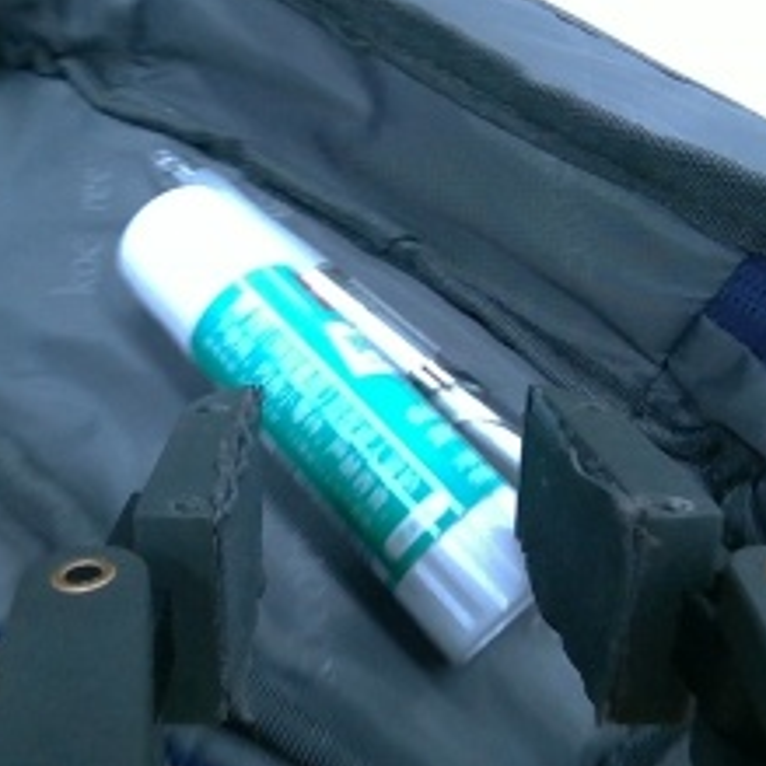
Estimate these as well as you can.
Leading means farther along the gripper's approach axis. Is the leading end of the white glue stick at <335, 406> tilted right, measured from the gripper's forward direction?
no
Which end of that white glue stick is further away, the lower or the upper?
upper
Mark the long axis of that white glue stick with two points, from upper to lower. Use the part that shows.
<157, 196> and <515, 617>
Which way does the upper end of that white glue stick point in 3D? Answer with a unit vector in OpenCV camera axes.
[-0.63, -0.71, 0.33]
